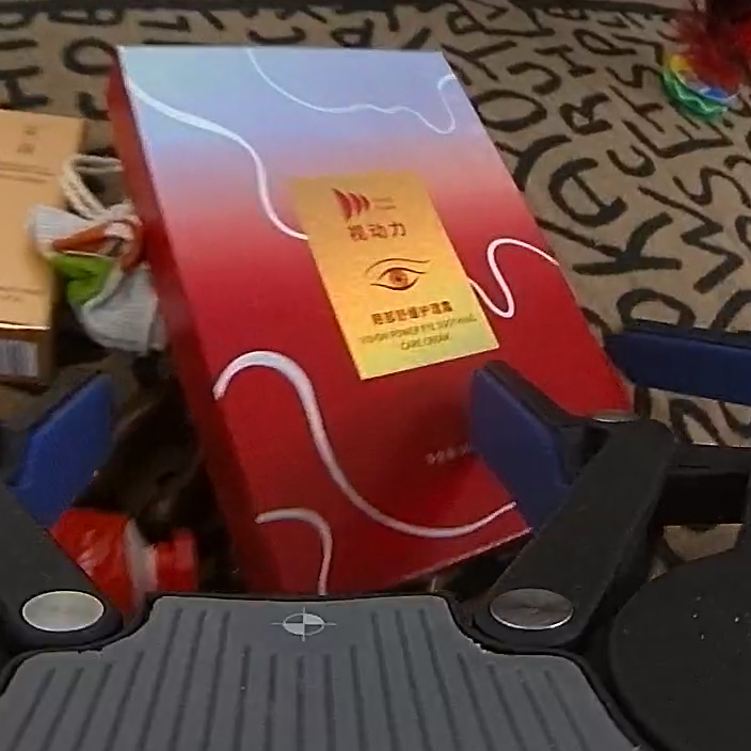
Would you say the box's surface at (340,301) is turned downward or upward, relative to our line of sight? Up
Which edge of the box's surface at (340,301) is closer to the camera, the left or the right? Left
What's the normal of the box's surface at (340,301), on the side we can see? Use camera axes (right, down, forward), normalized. [0.41, -0.40, -0.82]
